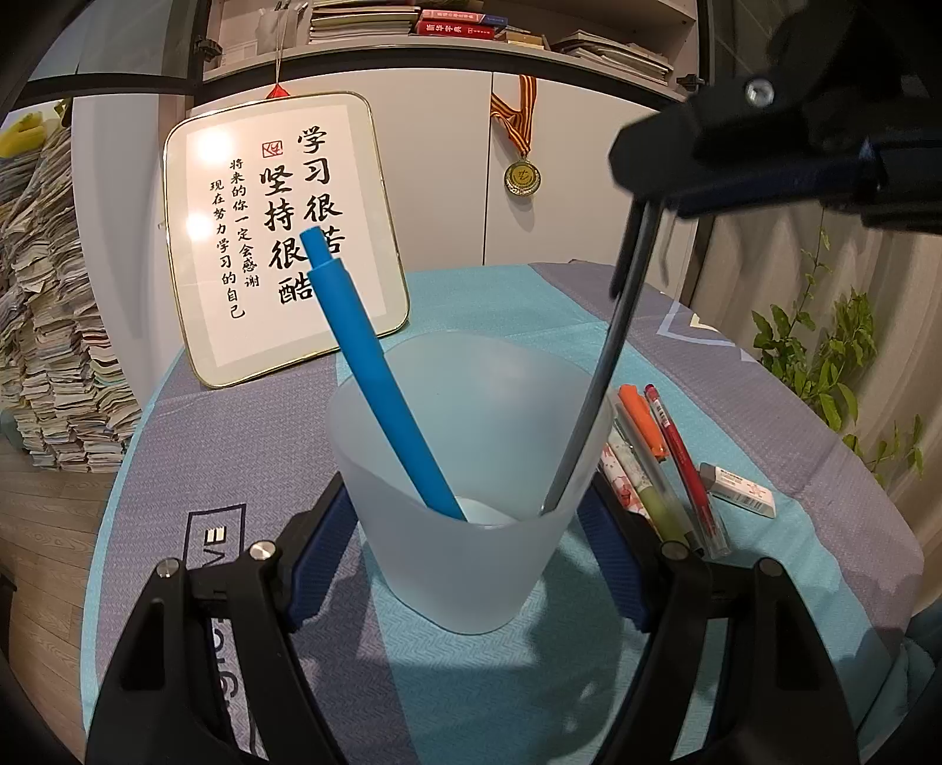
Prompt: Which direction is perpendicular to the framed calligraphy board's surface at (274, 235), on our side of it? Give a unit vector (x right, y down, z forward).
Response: (0.52, 0.12, -0.85)

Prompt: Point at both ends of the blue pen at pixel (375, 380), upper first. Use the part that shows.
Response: (310, 228) and (452, 528)

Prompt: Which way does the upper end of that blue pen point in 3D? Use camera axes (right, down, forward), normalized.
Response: (-0.33, -0.87, -0.37)

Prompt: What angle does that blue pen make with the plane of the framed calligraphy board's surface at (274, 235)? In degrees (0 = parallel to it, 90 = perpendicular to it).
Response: 2 deg

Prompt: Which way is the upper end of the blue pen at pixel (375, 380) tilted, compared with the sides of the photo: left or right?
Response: left

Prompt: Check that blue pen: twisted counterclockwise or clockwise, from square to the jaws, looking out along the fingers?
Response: counterclockwise

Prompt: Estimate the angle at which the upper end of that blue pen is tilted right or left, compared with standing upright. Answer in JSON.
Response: {"direction": "left", "degrees": 18}

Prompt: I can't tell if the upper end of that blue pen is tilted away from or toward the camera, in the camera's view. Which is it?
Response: toward

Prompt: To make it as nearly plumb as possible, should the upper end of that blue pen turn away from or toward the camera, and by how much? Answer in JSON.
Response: {"turn": "toward", "degrees": 19}

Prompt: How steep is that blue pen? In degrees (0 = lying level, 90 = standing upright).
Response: 64 deg

